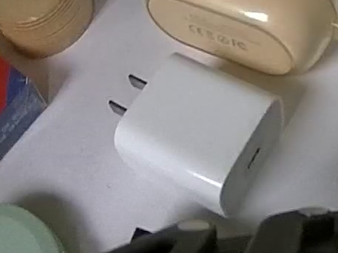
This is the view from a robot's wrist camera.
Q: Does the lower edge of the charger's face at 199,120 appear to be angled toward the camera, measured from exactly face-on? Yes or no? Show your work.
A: Normal (right, down, forward): (-0.24, -0.47, -0.85)
Result: yes
